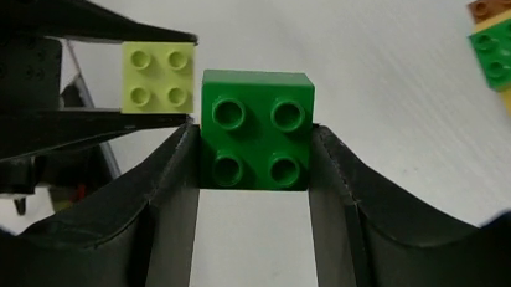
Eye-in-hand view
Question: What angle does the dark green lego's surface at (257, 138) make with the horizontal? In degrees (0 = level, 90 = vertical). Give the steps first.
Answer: Normal (right, down, forward): x=0.00, y=0.29, z=-0.96
Up: x=-0.62, y=-0.05, z=-0.78
Result: 43 degrees

